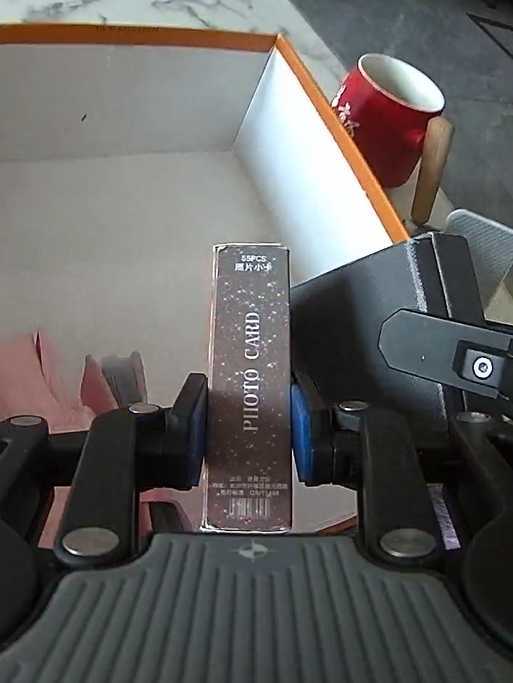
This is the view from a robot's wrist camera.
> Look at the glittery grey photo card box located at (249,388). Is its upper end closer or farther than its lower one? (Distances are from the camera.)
farther
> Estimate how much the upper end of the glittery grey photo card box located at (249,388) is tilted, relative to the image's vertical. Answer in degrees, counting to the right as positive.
1
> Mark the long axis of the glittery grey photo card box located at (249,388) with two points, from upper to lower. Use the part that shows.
(253,244) and (246,532)
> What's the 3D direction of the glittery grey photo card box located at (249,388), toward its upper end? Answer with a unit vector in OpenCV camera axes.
(0.02, -0.95, 0.30)
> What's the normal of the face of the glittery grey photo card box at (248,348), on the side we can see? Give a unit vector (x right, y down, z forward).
(0.01, -0.33, -0.95)
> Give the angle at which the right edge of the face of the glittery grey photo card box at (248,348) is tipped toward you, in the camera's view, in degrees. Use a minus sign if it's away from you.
1
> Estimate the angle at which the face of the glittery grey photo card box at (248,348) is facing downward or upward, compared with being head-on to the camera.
upward by 18 degrees
